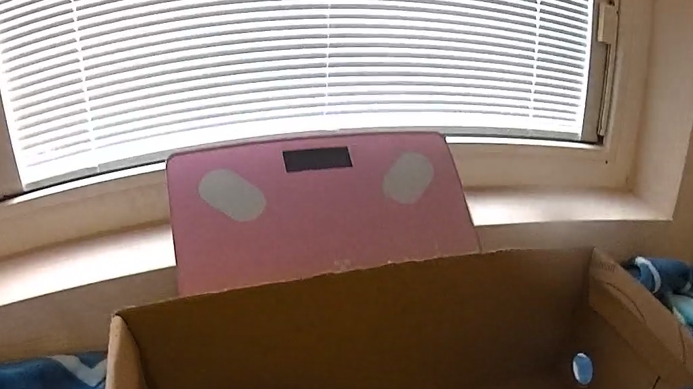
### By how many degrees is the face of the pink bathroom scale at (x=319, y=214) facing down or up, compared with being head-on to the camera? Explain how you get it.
Normal (right, down, forward): (0.20, -0.49, -0.85)
Result: up by 28°

